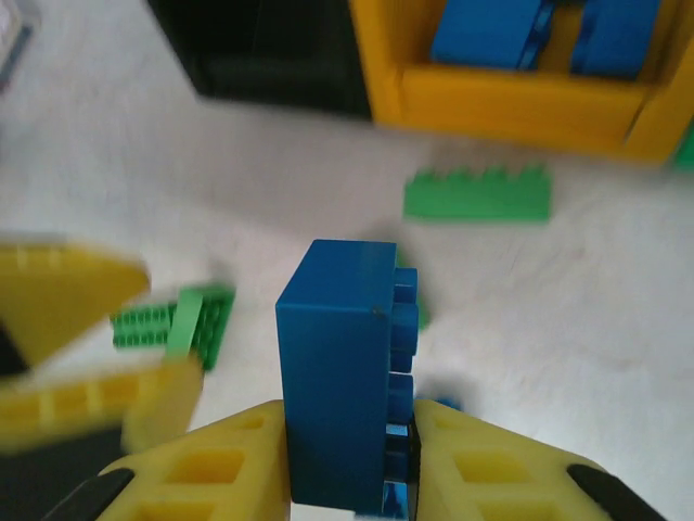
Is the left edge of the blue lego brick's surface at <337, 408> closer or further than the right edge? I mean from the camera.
Further.
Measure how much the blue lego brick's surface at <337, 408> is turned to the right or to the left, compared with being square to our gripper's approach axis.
8 degrees left.
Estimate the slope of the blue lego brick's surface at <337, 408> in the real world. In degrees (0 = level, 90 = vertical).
24 degrees.
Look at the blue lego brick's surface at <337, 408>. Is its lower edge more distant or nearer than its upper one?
More distant.
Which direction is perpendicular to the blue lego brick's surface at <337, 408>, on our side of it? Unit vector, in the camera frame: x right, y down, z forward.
[-0.14, 0.35, -0.93]
